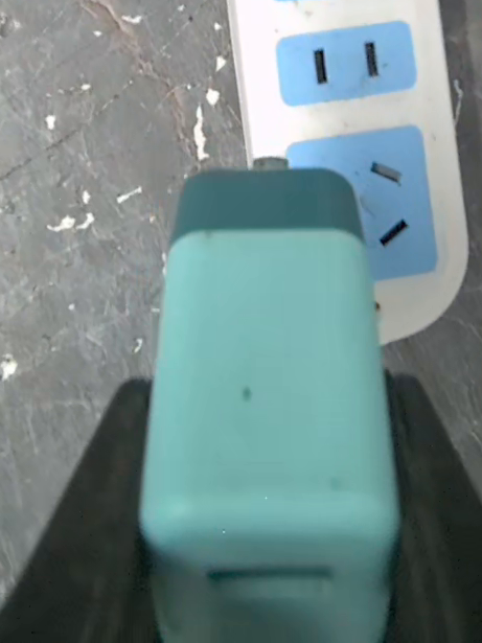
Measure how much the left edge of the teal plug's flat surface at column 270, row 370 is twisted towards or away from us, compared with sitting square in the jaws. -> 2° away
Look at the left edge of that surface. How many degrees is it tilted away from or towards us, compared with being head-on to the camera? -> 2° away
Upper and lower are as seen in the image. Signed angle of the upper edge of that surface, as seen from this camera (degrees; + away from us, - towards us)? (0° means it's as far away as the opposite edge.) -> 28
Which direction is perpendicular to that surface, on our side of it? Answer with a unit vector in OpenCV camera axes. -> x=-0.05, y=-0.52, z=-0.85
